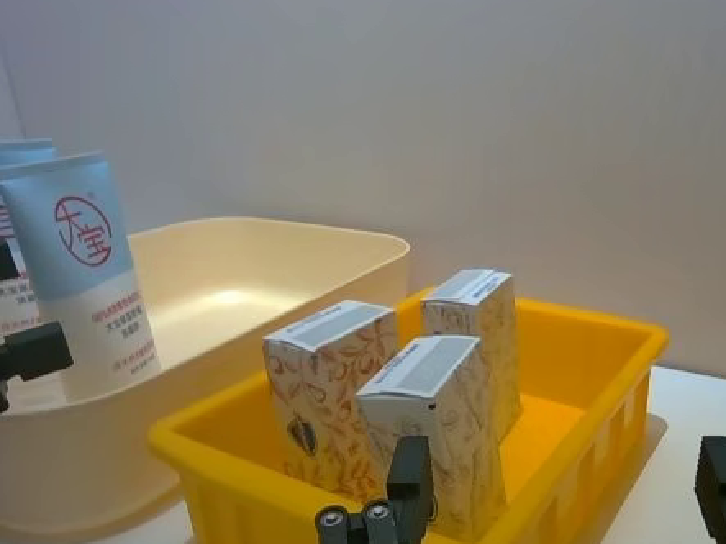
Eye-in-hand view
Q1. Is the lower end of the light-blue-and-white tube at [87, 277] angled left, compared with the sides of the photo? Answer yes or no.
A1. no

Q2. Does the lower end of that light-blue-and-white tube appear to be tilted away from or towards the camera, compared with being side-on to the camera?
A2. away

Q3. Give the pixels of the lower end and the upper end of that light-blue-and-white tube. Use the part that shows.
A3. [125, 385] and [46, 159]

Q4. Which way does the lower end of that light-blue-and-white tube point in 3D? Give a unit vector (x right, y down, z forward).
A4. x=0.13, y=0.94, z=0.33

